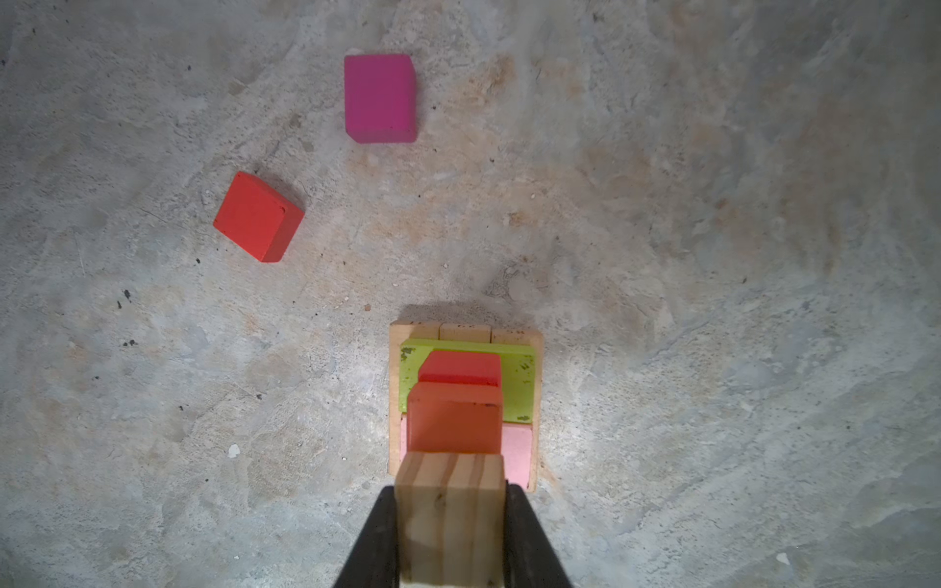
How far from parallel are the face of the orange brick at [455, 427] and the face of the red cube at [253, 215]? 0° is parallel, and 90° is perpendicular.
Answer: 8°
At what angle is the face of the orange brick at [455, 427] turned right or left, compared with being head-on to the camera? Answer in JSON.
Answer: {"direction": "left", "degrees": 4}
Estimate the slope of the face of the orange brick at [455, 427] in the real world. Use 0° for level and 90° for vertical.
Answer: 8°
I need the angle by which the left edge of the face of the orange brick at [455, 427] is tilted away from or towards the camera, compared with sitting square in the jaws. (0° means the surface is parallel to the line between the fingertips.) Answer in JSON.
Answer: {"direction": "away", "degrees": 5}
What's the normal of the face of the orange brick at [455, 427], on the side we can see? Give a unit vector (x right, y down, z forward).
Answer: (-0.02, -0.06, -1.00)
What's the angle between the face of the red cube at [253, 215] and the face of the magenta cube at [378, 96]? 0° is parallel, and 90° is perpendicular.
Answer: 0°
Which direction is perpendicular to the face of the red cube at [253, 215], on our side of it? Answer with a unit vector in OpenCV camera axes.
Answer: (-0.06, 0.08, -0.99)
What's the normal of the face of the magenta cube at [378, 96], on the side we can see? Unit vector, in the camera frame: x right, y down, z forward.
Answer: (-0.06, 0.08, -0.99)
